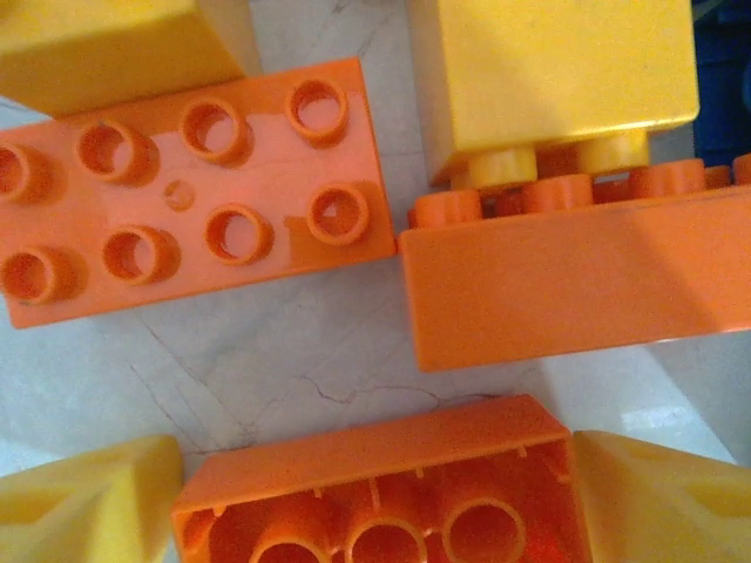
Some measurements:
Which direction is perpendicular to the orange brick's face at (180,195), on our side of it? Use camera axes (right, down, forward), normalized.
(0.02, 0.06, -1.00)
